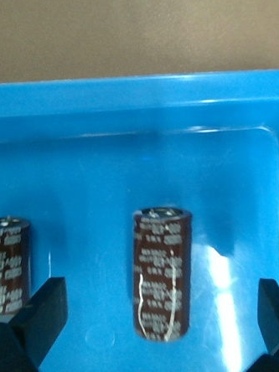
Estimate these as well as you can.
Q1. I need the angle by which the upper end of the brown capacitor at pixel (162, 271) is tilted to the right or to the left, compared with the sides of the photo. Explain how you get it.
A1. Ends: upper (163, 207); lower (161, 341)
Result: 1 deg right.

